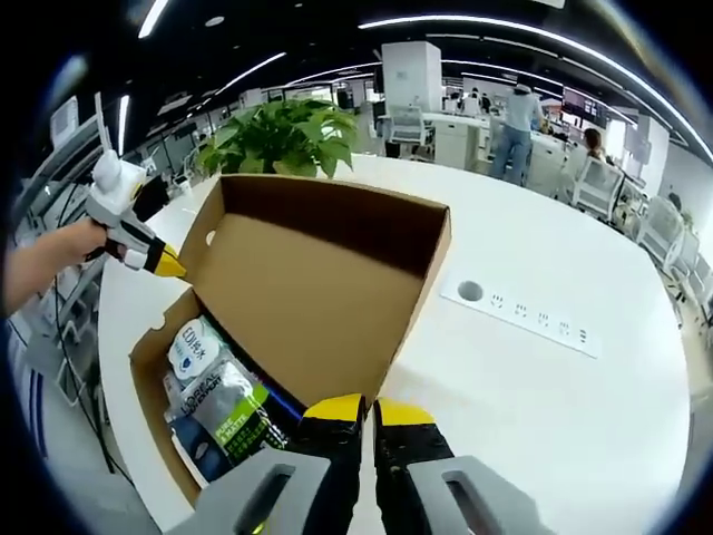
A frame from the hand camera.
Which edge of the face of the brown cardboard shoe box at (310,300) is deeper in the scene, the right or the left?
Left
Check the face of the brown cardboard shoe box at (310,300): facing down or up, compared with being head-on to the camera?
Up
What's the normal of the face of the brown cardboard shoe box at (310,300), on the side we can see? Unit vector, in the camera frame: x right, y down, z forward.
(-0.38, -0.32, -0.87)
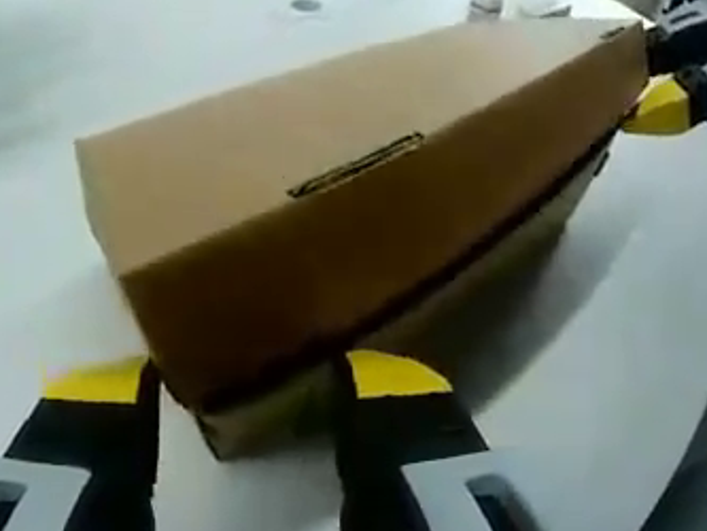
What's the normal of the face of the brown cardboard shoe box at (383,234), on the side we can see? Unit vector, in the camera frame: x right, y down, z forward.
(0.61, 0.37, -0.70)
